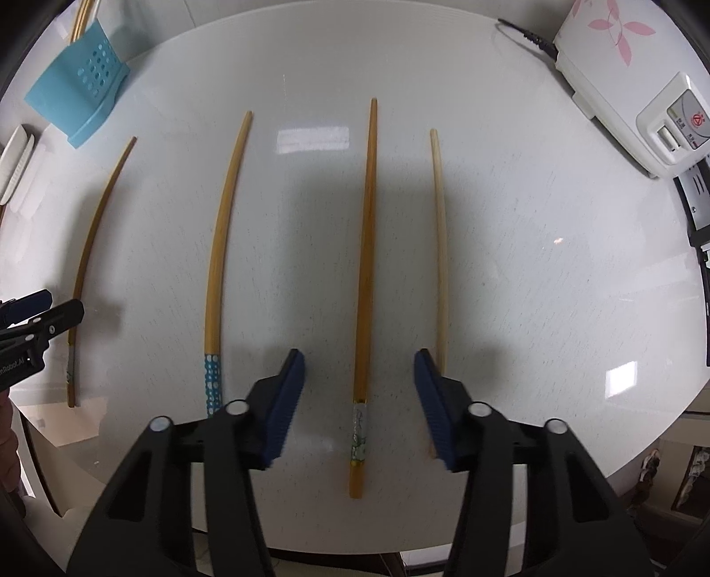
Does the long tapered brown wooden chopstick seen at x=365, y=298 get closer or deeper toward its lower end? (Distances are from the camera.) Closer.
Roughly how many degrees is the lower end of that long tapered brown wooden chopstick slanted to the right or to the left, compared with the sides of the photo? Left by 3°.
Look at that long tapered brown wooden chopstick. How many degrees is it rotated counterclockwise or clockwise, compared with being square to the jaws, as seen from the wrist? CW by 3°.
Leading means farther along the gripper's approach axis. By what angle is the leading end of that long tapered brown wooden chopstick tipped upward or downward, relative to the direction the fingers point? Up by 65°.
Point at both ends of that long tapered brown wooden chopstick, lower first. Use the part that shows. x=355, y=498 and x=374, y=98
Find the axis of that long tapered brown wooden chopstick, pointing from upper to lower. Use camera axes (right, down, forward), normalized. [-0.05, 0.98, -0.18]
